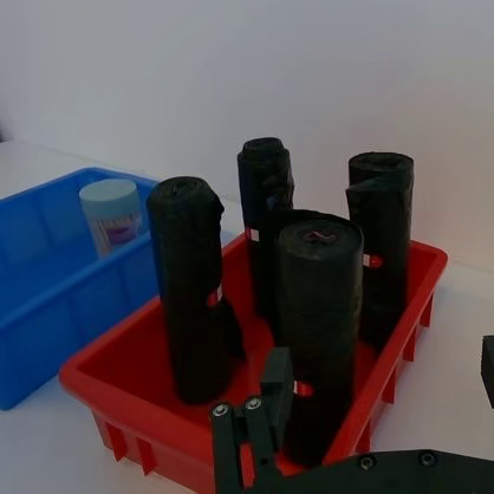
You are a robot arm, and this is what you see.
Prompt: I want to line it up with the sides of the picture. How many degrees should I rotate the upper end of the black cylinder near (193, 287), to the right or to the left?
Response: Turn it 7° to the right

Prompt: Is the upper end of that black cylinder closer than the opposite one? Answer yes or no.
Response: Yes

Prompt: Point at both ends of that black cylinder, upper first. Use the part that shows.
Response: (179, 177) and (209, 402)

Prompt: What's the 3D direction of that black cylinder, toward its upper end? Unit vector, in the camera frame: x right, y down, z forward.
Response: [-0.05, -0.84, -0.54]

